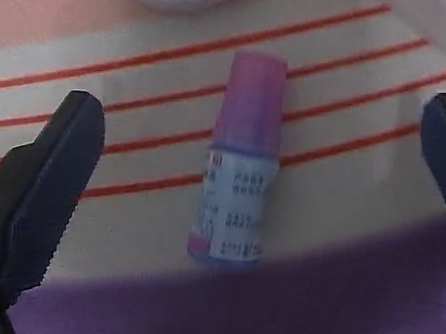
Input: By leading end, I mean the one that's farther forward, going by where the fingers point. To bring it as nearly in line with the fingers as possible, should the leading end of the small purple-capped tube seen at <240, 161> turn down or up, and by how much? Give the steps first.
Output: Ends: upper <259, 52>; lower <221, 269>
Axis, lower to upper (right, down, forward): [0.17, -0.98, -0.09]
Fingers: [0.06, -0.62, 0.78]
Result: turn it 56 degrees down
